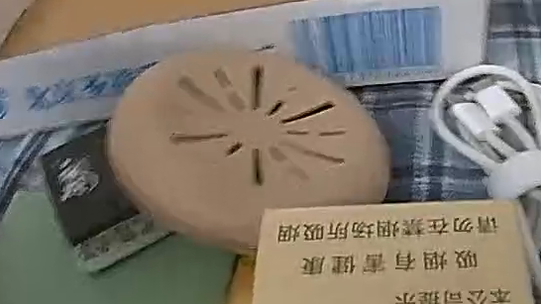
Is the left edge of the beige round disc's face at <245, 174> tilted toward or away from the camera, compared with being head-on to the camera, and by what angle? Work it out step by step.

Normal (right, down, forward): (0.20, -0.72, -0.66)
Result: 14 deg toward.

